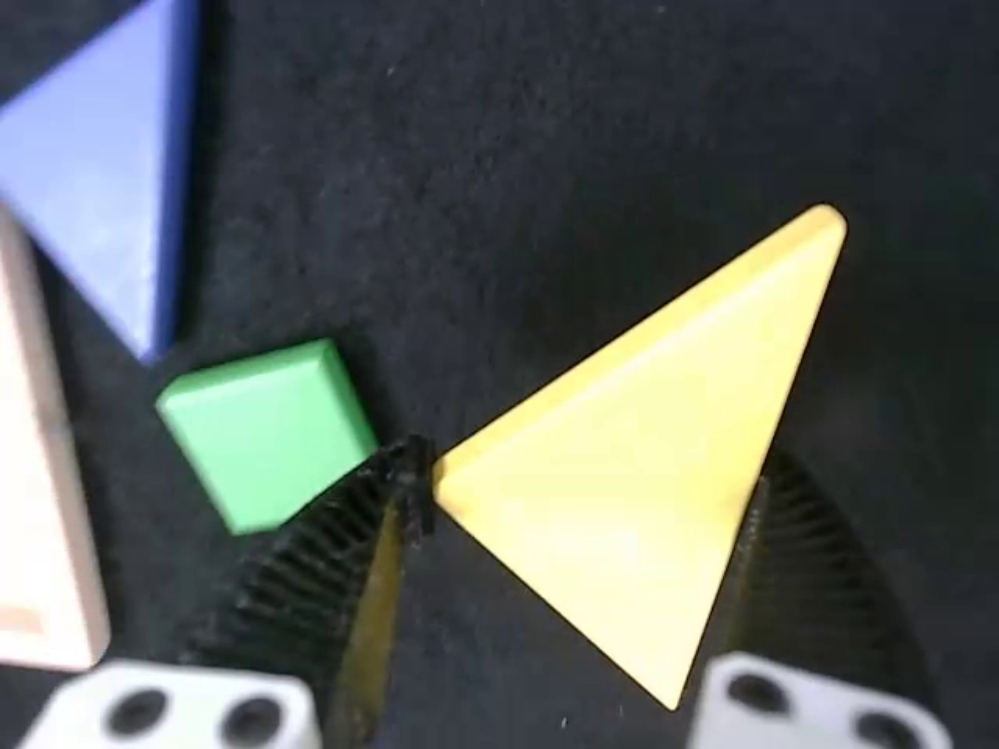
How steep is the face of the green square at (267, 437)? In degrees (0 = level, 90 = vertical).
3 deg
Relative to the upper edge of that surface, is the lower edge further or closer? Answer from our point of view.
further
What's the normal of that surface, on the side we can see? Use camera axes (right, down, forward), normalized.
x=-0.05, y=0.43, z=-0.90
